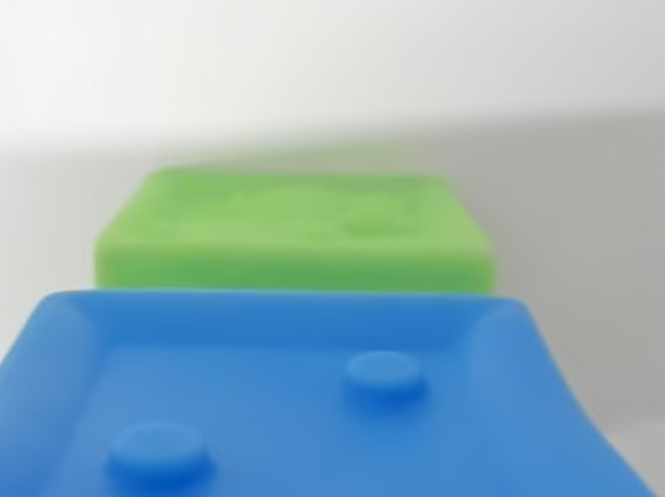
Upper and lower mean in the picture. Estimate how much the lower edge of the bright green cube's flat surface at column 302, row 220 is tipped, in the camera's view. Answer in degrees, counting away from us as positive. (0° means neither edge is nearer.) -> -77
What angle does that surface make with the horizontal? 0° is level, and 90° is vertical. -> 89°
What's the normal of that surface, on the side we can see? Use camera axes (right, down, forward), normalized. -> (0.02, -0.97, -0.26)
